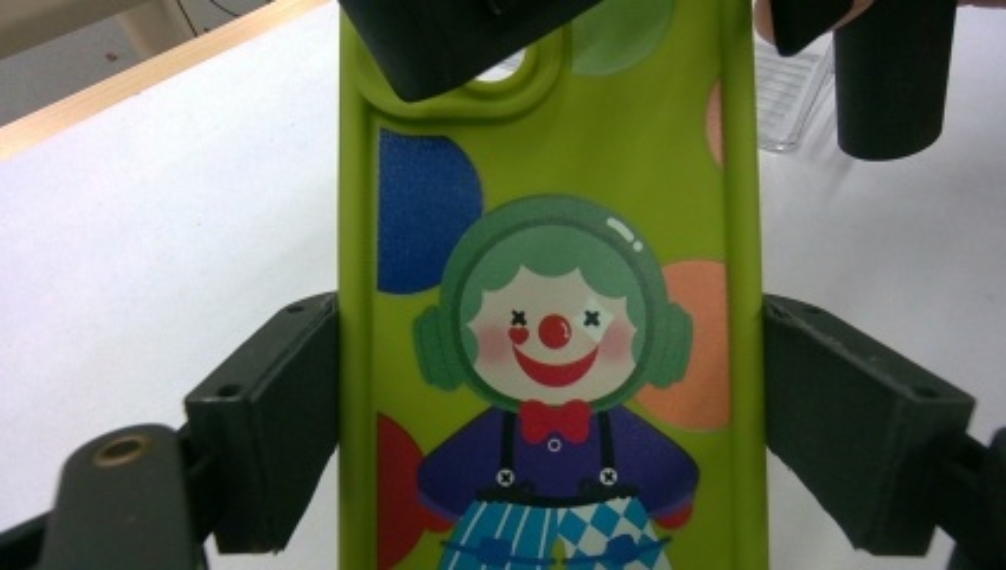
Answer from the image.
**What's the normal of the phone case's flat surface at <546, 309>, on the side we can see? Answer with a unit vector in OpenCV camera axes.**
[0.01, -0.03, -1.00]

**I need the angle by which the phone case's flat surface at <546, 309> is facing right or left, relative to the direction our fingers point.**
0 deg

